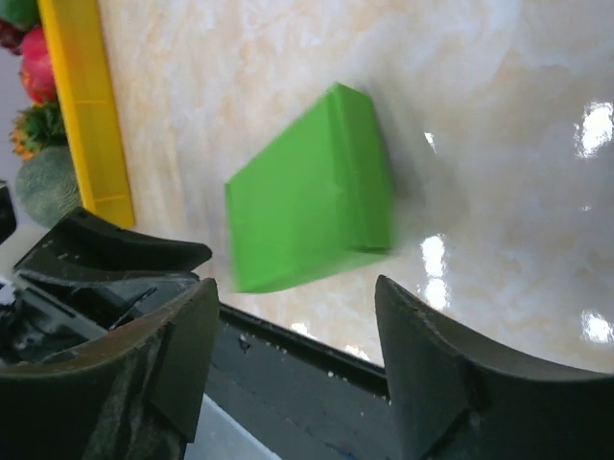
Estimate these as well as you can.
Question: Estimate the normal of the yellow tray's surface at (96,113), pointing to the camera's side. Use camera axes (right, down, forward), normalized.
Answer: [0.80, 0.12, -0.59]

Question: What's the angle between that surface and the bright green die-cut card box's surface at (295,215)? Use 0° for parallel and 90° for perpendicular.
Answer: 74°

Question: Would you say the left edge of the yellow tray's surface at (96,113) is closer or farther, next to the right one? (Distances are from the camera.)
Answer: closer

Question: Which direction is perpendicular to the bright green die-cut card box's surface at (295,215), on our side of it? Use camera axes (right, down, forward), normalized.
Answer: [-0.79, 0.02, -0.61]

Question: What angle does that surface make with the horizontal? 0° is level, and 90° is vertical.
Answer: 11°

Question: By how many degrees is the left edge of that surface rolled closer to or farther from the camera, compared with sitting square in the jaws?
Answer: 53° farther

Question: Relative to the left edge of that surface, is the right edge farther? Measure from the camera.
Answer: no

